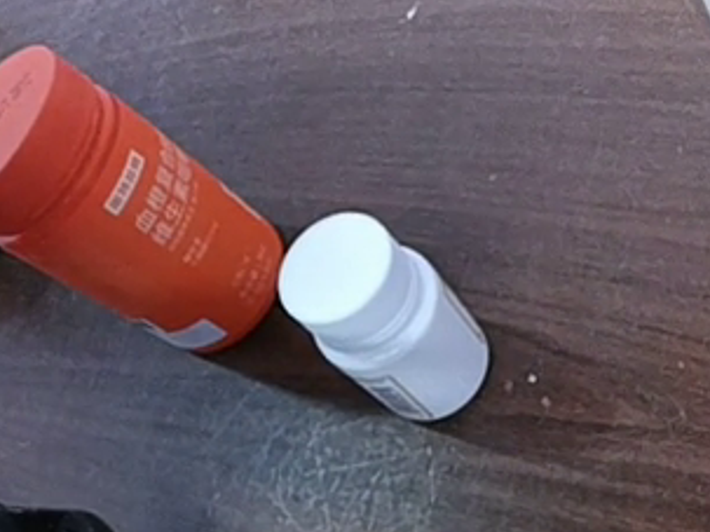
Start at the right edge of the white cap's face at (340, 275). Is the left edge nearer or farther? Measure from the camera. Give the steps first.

Normal (right, down, forward): x=-0.45, y=-0.43, z=-0.78
Result: farther

